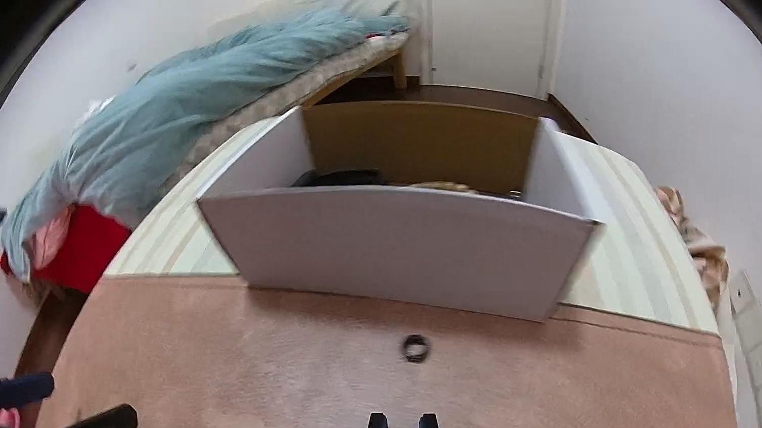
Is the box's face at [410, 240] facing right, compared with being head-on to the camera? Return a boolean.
false

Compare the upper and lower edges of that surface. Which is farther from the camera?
lower

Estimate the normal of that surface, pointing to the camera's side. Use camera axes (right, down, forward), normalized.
x=-0.22, y=0.60, z=-0.77

